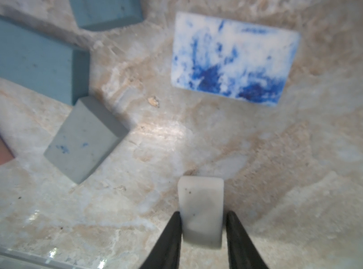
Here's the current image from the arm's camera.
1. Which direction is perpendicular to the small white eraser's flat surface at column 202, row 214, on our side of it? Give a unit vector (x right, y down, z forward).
x=-0.24, y=0.24, z=-0.94
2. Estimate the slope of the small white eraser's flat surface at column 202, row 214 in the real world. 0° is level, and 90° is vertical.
8°.
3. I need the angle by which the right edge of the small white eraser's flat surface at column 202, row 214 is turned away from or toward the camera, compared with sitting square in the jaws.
Toward by 5°.
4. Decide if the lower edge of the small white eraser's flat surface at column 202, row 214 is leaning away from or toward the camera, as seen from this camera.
Away.
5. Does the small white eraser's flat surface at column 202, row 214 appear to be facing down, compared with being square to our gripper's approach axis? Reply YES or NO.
NO
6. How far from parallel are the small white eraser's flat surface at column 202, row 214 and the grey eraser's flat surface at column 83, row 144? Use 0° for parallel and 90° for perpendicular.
7°.
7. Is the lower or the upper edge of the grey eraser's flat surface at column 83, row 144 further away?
Lower.
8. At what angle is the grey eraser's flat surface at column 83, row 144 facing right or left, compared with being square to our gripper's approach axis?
Left by 7°.
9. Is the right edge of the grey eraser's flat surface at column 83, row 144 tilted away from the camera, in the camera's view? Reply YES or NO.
NO
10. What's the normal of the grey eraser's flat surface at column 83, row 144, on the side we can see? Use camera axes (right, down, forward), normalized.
x=-0.27, y=0.35, z=-0.90
